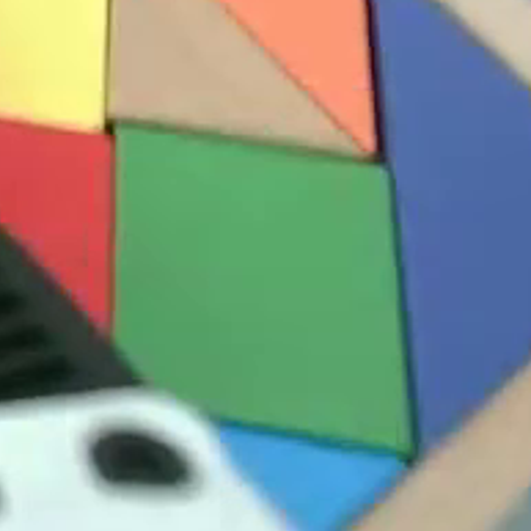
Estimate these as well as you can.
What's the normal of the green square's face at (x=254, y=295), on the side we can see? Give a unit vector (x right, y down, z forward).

[0.37, -0.18, -0.91]

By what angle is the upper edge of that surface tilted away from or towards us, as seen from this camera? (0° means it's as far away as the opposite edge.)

Away by 10 deg

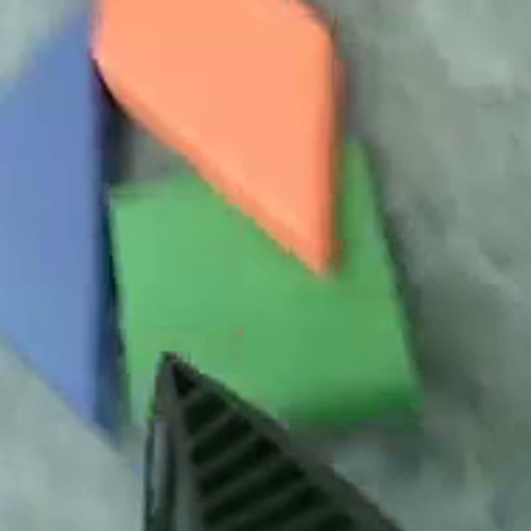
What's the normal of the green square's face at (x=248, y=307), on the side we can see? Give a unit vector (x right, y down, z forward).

[-0.12, -0.33, -0.94]

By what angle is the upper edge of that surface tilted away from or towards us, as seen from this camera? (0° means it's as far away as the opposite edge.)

Away by 18 deg

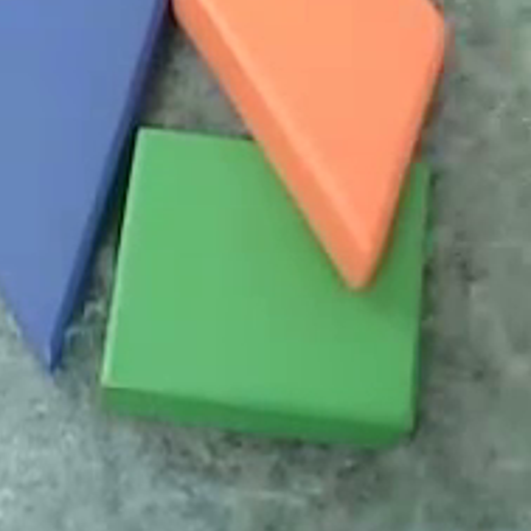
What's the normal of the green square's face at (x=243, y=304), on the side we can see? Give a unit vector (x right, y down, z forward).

[0.13, -0.40, -0.91]

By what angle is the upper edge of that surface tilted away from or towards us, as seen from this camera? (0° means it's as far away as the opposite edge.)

Away by 22 deg

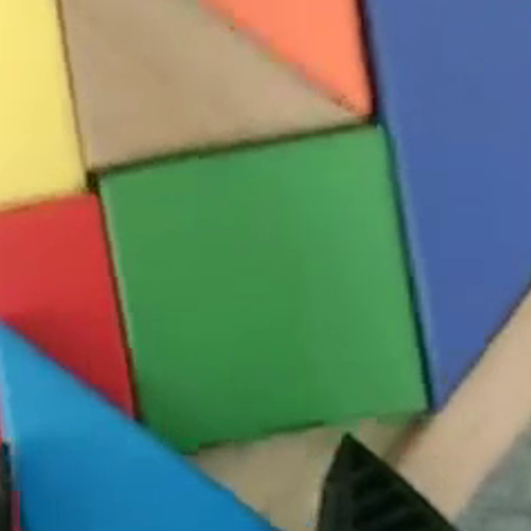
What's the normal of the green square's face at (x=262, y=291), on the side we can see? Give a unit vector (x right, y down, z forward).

[0.11, 0.06, -0.99]

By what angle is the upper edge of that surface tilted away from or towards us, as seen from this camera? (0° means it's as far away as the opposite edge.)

Towards by 5 deg

